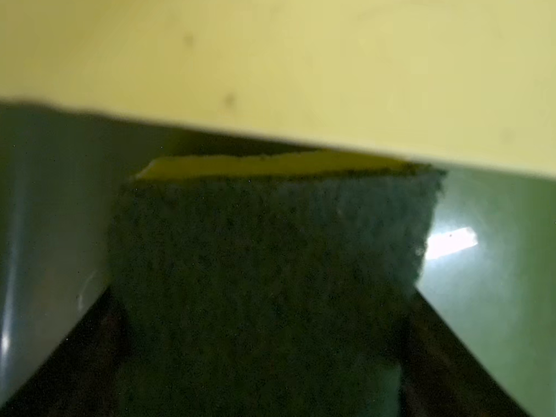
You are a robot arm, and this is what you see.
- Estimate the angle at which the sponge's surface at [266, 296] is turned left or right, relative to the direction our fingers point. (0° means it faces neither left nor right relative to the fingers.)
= Right by 2 deg
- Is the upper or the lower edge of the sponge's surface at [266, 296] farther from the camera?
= Lower
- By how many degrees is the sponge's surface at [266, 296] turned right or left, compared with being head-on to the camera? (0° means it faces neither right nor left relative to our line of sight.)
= Right by 4 deg
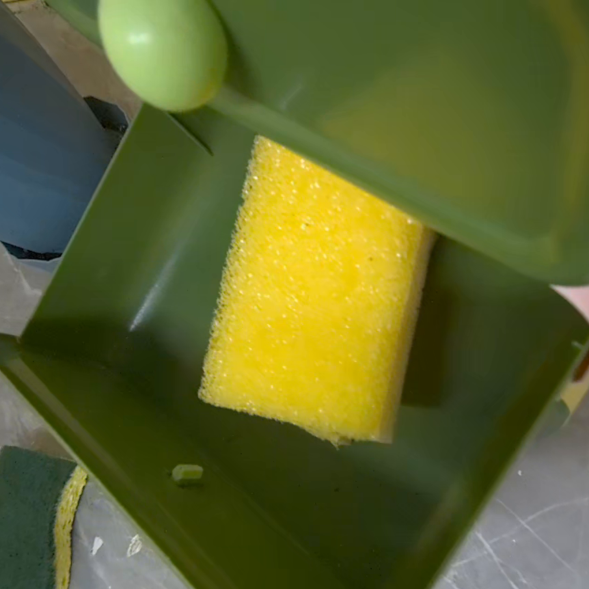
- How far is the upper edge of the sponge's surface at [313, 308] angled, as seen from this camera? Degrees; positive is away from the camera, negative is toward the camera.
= 16
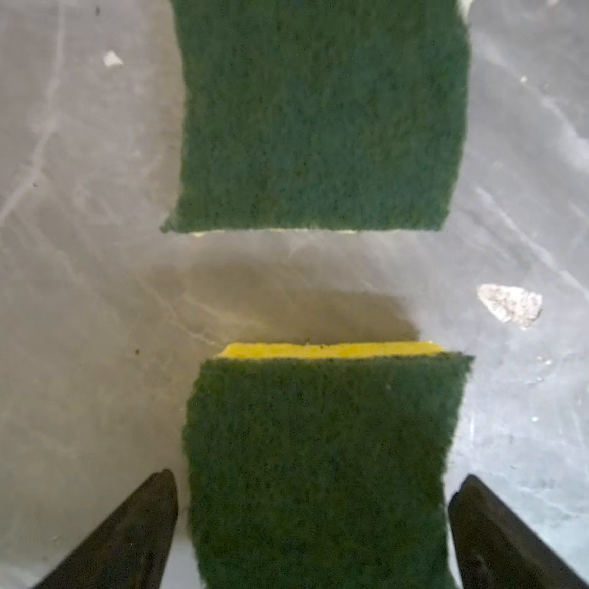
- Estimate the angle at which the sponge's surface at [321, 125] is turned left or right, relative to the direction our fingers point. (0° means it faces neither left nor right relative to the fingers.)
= Right by 9 deg
